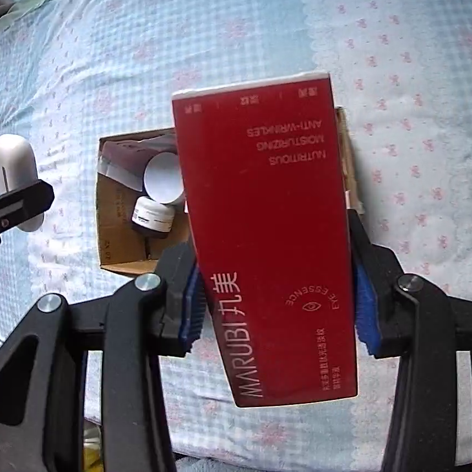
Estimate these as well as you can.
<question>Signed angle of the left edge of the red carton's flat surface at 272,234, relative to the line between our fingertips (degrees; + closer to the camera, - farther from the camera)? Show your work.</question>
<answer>Normal (right, down, forward): [-0.17, 0.31, -0.94]
Line between the fingertips: [0.99, 0.02, -0.11]
Result: -3</answer>
